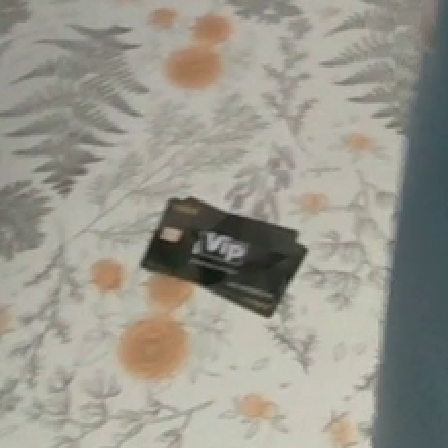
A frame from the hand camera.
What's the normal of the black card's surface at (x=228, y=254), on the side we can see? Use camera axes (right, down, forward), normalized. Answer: [-0.03, -0.53, -0.84]
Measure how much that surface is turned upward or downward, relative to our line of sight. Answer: 30° up
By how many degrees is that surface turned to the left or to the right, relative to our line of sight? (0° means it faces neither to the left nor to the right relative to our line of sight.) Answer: 2° left
